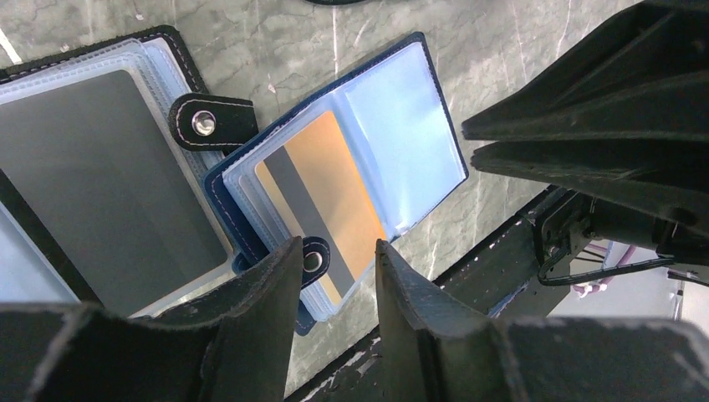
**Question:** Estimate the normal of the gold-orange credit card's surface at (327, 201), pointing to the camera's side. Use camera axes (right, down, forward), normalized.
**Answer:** x=0.74, y=0.06, z=-0.67

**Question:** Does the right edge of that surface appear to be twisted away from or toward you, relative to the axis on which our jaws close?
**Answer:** Away

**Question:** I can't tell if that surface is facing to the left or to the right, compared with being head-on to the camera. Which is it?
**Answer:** Right

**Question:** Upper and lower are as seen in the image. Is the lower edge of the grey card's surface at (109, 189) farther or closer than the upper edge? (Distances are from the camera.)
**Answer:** Farther

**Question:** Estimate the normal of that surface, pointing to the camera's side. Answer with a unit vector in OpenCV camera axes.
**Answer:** x=0.56, y=0.17, z=-0.81

